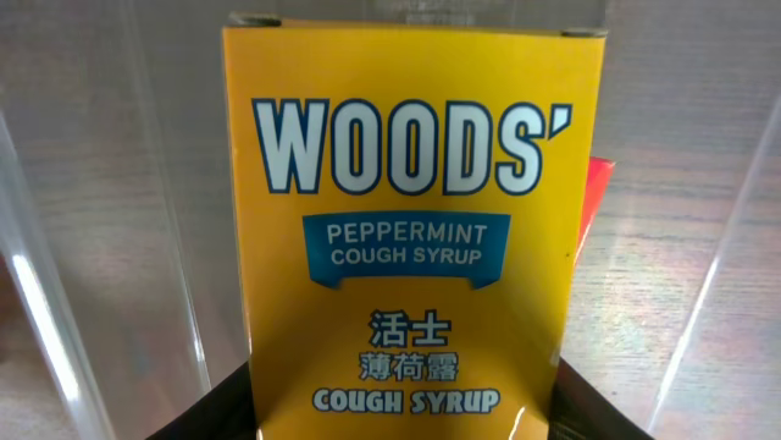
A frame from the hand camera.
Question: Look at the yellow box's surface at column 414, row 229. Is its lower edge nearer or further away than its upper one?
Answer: further away

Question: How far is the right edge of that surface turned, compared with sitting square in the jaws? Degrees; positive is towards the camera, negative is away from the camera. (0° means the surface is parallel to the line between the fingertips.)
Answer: -1

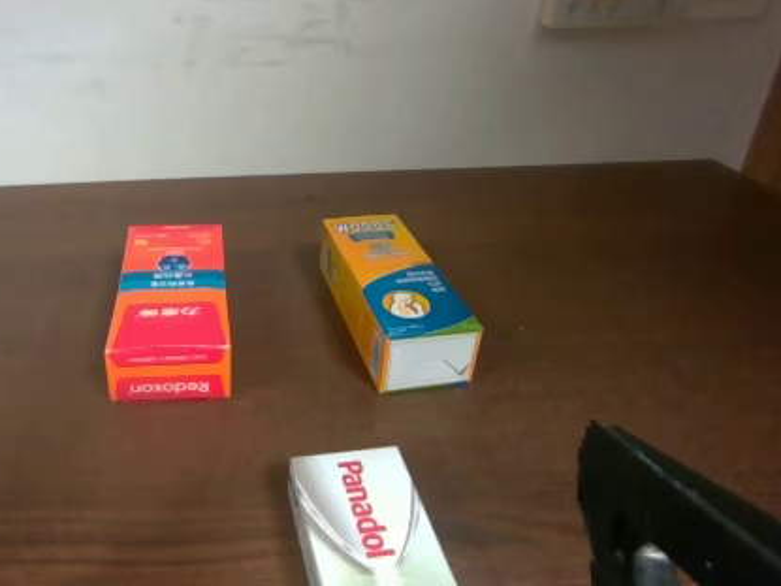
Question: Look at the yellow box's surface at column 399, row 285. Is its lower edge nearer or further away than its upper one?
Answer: nearer

